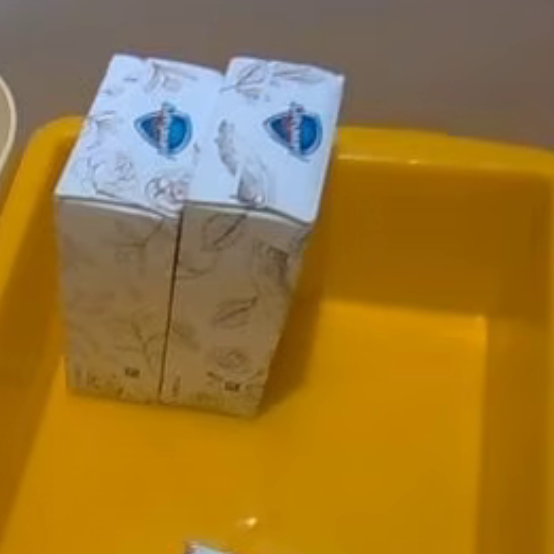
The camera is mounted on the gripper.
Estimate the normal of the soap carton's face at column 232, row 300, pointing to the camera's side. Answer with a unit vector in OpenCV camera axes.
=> (-0.13, 0.73, -0.68)
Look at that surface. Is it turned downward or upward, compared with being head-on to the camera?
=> down
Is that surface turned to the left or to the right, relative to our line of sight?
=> left
